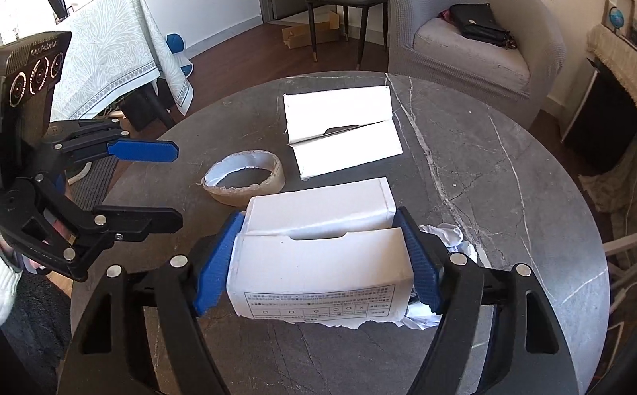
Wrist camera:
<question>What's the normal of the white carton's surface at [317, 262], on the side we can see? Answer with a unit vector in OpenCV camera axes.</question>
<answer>x=-0.08, y=-0.67, z=-0.73</answer>
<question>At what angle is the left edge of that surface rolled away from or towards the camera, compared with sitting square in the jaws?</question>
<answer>Away by 5°</answer>
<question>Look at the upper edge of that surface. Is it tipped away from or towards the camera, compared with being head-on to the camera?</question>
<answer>Away</answer>
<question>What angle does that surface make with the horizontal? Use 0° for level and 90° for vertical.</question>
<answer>10°</answer>
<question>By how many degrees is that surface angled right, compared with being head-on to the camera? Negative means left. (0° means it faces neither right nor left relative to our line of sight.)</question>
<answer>-5</answer>
